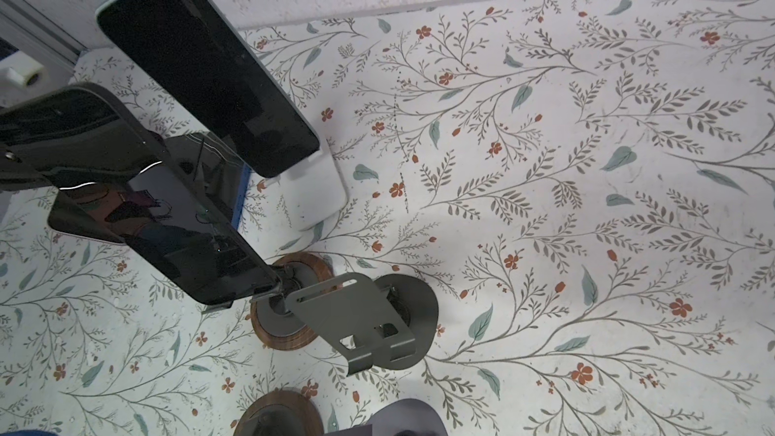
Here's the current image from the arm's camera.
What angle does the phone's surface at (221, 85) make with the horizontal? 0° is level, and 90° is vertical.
78°
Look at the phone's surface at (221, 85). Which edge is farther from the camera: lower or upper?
Lower
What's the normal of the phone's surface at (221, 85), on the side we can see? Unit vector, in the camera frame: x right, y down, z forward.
x=0.22, y=0.66, z=-0.72
